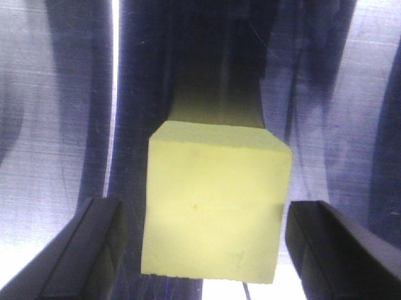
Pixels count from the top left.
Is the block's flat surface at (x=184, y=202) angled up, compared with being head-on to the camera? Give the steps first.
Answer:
Normal (right, down, forward): [-0.04, 0.07, -1.00]
Result: no
